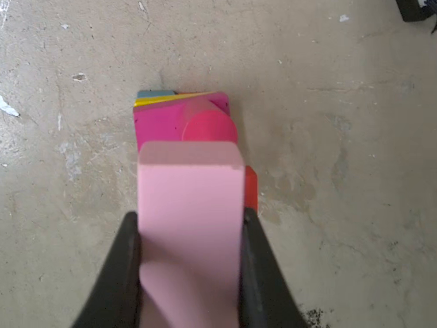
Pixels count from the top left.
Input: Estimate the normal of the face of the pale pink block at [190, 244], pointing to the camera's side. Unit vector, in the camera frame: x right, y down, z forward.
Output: (0.16, 0.33, -0.93)
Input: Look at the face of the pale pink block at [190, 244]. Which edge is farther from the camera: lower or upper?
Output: the lower edge
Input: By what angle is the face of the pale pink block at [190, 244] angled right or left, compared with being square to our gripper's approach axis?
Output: right by 2 degrees
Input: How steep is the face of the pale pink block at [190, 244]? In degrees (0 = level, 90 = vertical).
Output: 6 degrees
